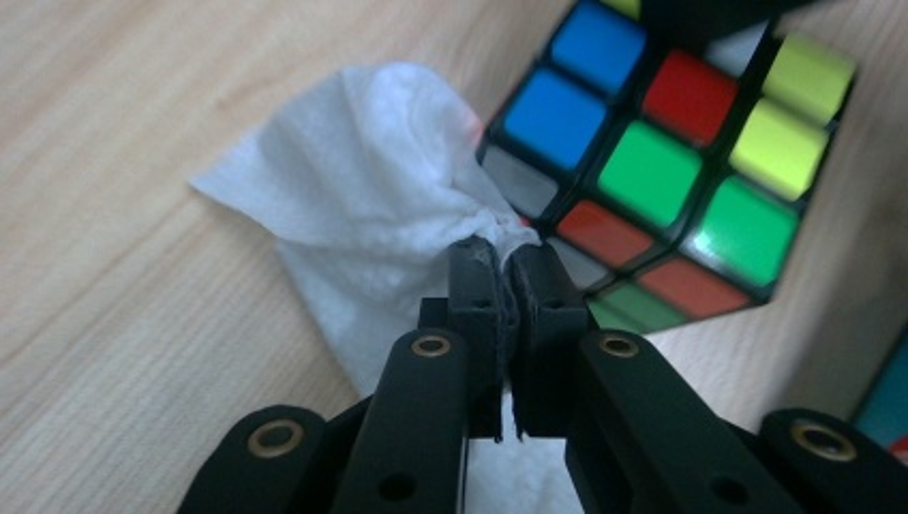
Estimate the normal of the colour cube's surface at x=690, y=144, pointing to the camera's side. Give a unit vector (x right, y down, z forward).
(0.08, -0.22, -0.97)
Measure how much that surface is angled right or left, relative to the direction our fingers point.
right by 5°
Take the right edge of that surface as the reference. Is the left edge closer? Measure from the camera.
yes
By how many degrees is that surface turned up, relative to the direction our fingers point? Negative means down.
30
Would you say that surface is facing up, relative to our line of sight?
yes
